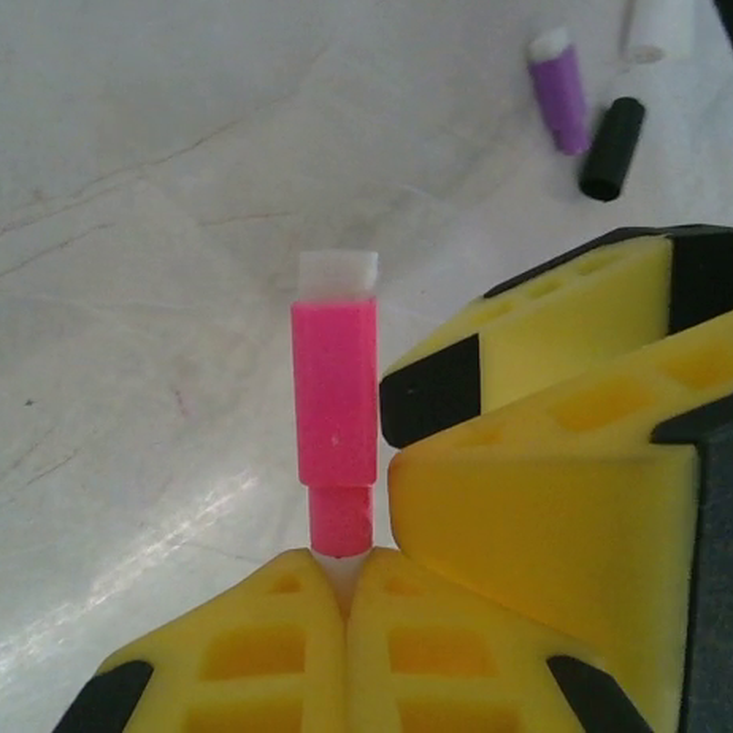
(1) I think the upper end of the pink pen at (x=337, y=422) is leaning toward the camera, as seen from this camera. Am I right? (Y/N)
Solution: Y
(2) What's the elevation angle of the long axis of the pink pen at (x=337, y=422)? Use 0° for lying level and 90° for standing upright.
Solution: 1°
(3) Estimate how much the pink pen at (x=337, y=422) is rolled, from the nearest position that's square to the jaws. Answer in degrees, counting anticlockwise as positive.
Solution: 1
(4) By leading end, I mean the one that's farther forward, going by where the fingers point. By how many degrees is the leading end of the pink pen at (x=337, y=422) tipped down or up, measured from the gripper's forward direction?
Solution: 75° up
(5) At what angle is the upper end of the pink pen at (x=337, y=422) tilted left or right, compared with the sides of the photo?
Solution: 1° left
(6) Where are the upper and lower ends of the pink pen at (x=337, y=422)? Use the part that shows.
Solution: (x=333, y=251) and (x=342, y=603)
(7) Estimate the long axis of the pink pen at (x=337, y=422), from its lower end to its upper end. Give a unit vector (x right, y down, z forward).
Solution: x=-0.01, y=-0.98, z=-0.20
